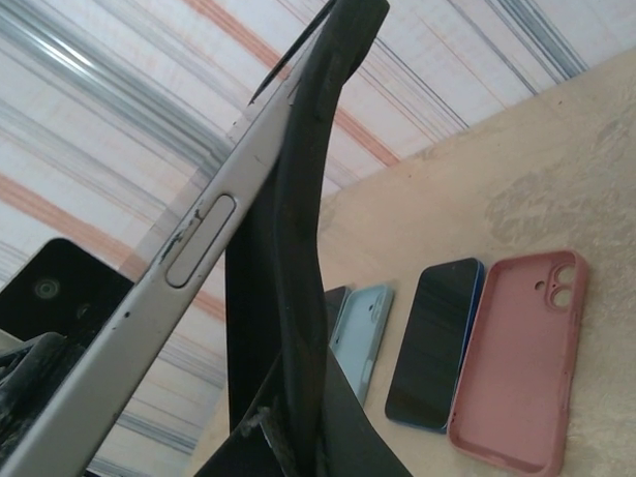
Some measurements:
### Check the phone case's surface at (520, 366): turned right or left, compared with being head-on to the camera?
left

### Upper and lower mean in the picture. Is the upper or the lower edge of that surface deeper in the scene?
the upper edge

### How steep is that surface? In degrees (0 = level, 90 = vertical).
1 degree

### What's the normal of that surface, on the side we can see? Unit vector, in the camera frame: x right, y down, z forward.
(-0.77, -0.52, -0.36)

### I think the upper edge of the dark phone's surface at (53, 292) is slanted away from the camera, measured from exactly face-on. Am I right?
yep

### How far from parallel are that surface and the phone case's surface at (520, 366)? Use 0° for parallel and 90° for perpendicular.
90 degrees

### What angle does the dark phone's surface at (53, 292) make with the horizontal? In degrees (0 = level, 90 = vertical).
90 degrees

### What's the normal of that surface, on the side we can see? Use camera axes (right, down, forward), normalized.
(0.57, -0.33, -0.75)

